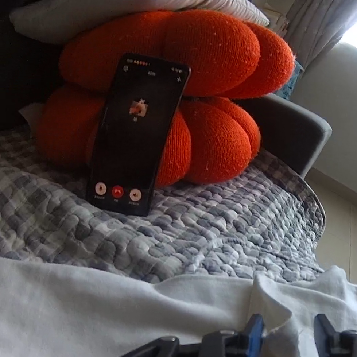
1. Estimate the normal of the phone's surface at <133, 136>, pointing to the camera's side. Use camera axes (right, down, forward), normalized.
(0.01, 0.21, -0.98)
